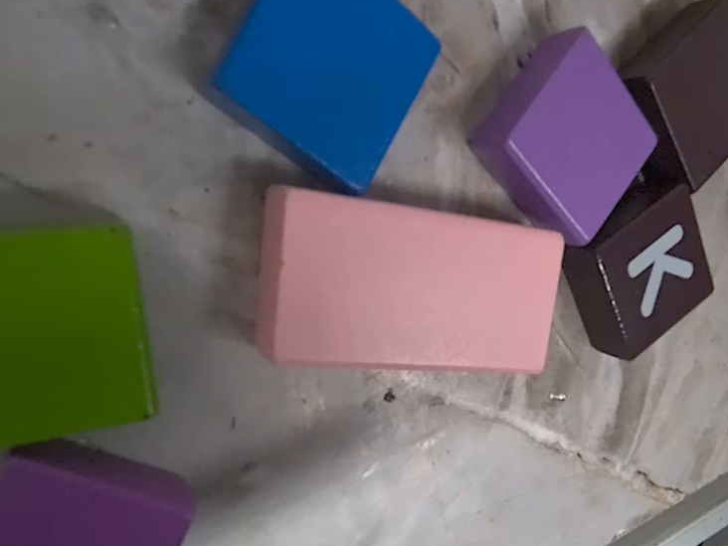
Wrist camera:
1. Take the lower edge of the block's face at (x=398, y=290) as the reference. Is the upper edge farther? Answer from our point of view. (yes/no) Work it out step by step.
Normal (right, down, forward): [0.34, 0.15, -0.93]
Result: No.
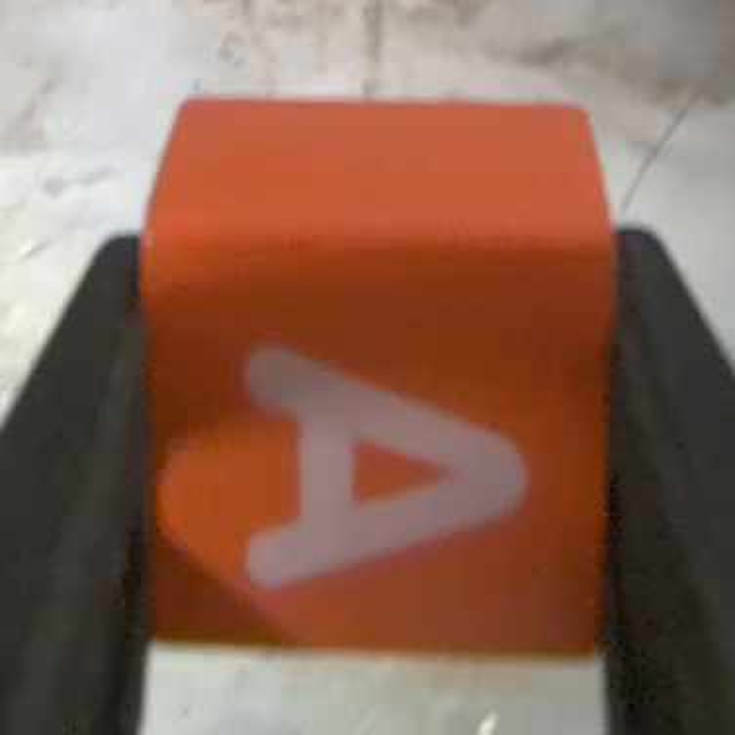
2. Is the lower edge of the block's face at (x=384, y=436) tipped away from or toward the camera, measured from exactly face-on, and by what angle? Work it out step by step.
Normal (right, down, forward): [-0.03, 0.64, -0.76]
Result: 42° away from the camera.
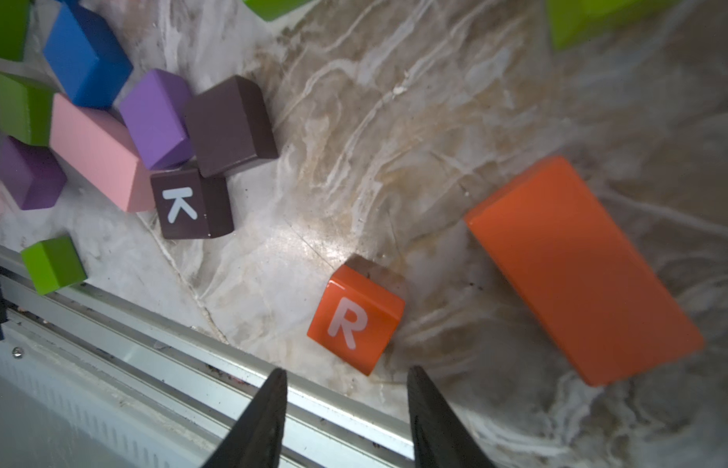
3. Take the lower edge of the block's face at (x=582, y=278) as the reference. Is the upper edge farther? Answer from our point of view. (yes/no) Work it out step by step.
Normal (right, down, forward): [-0.27, 0.21, -0.94]
Result: No.
